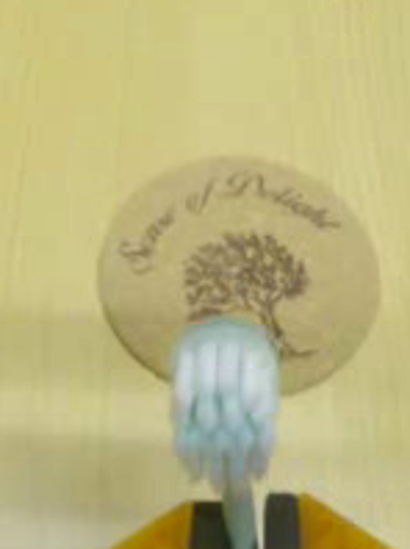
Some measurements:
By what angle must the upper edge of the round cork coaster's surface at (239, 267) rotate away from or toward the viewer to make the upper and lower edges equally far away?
Turn it 25° toward the viewer.
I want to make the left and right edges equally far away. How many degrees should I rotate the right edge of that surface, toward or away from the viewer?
Turn it 5° toward the viewer.
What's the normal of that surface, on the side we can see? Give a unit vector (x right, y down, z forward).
[0.05, -0.41, -0.91]
